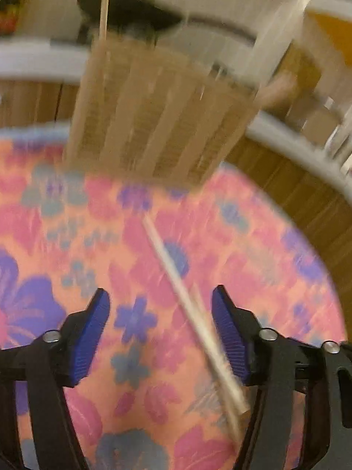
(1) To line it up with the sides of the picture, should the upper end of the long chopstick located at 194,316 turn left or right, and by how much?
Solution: Turn it 27 degrees right.
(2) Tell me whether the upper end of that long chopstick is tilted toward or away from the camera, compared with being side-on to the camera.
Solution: Away.
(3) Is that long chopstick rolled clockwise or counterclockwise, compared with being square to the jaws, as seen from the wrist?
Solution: Counterclockwise.
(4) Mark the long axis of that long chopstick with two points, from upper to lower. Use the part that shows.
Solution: 144,215 and 244,413
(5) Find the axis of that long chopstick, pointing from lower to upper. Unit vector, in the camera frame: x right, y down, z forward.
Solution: x=-0.43, y=-0.78, z=0.46
